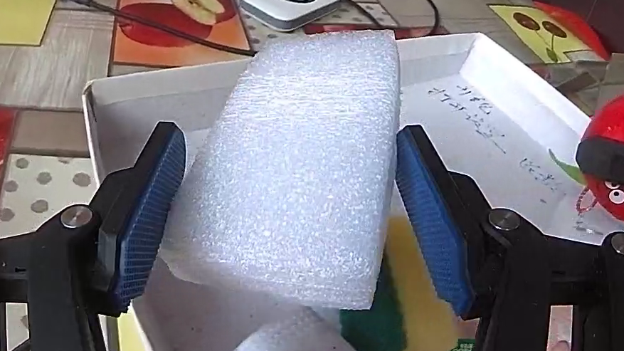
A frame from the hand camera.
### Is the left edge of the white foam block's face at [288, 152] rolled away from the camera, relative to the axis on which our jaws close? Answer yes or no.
Yes

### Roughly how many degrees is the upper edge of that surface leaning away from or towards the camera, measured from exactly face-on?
Away from the camera by 41°

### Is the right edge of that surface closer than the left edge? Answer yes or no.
Yes

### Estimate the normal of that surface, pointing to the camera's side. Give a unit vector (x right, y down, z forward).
[-0.15, -0.60, -0.79]

